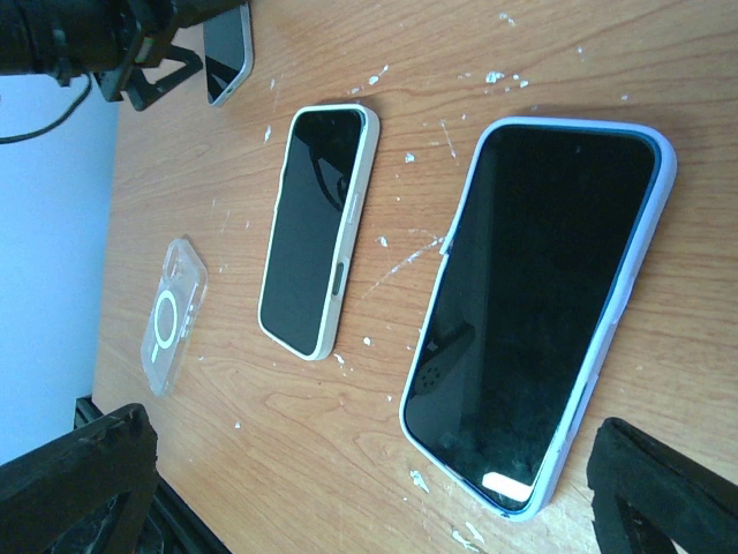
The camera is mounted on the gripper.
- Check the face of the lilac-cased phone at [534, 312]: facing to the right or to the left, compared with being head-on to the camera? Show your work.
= Normal (right, down, forward): [-0.73, -0.07, -0.68]
Result: Left
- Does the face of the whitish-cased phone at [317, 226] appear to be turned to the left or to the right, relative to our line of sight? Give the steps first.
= Normal (right, down, forward): [-0.72, -0.06, -0.69]
Result: Left
